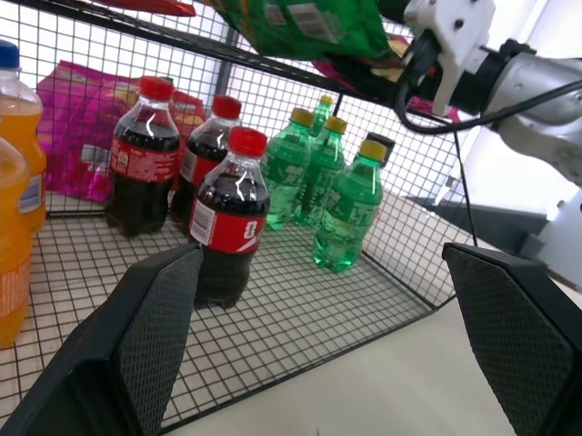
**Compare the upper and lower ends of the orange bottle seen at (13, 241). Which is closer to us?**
upper

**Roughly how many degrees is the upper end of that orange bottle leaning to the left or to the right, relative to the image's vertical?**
left by 1 degree

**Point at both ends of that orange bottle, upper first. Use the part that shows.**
(12, 139) and (15, 346)

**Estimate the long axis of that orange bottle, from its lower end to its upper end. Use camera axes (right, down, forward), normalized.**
x=0.22, y=-0.93, z=-0.29

